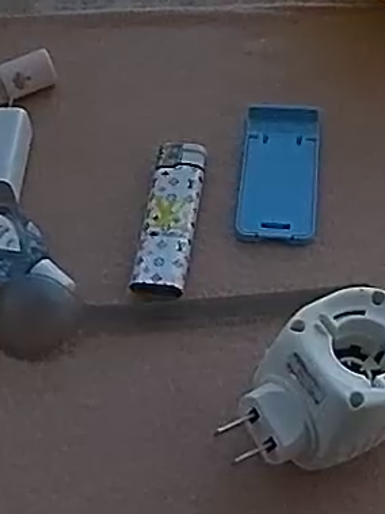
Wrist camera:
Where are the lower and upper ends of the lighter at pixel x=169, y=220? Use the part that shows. x=154, y=299 and x=184, y=141
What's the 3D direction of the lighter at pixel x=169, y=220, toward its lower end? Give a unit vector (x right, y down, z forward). (-0.13, 0.83, -0.55)
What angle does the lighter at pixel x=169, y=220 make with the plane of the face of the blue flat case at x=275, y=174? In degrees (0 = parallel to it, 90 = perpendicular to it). 0 deg
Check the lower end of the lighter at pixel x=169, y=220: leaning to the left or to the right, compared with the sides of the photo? to the left
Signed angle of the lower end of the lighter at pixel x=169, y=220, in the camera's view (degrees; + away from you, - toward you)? -36
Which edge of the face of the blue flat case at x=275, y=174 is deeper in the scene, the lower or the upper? the upper edge
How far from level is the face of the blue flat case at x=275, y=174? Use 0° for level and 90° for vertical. 0 deg
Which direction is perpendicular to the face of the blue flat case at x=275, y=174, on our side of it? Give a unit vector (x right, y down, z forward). (-0.05, -0.55, -0.83)
